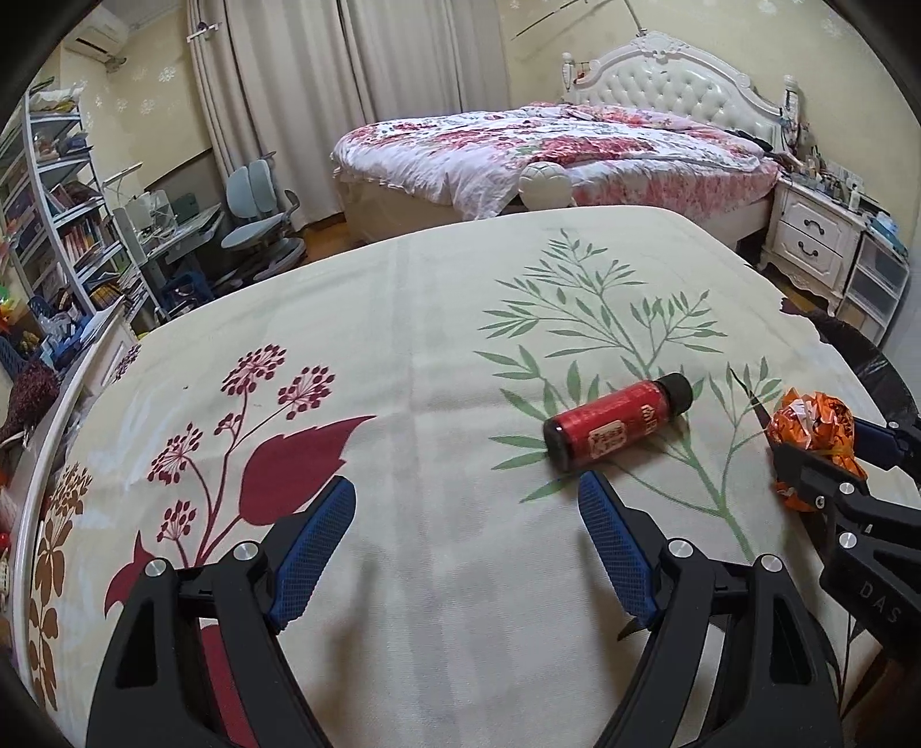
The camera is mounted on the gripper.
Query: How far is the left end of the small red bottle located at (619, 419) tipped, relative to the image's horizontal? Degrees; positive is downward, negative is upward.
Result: 26
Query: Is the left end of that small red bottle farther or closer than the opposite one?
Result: closer
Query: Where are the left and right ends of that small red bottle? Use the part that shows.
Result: (547, 452) and (689, 383)
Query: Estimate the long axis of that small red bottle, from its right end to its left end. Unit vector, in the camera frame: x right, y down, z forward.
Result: (-0.93, 0.33, -0.15)
